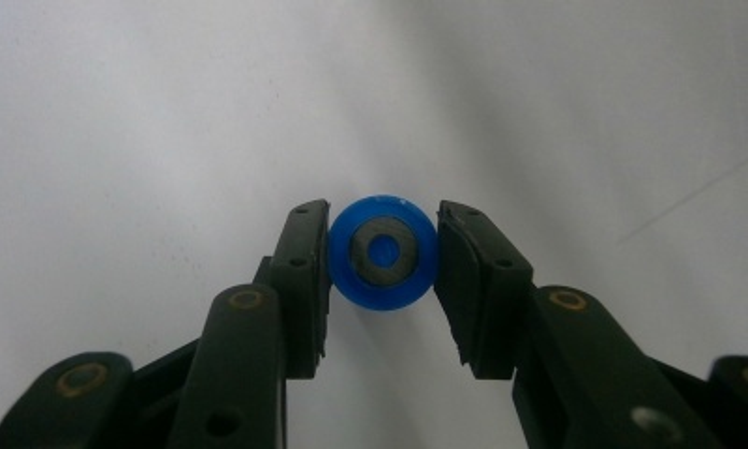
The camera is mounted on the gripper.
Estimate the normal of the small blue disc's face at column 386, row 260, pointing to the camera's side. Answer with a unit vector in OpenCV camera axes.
[0.04, 0.06, -1.00]

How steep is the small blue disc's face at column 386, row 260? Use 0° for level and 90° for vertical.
8 degrees

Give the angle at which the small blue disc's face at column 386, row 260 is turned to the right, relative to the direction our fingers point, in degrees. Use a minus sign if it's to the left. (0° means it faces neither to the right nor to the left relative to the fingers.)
-1

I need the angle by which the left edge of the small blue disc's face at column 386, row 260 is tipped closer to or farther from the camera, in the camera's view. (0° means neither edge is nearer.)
Closer by 4 degrees

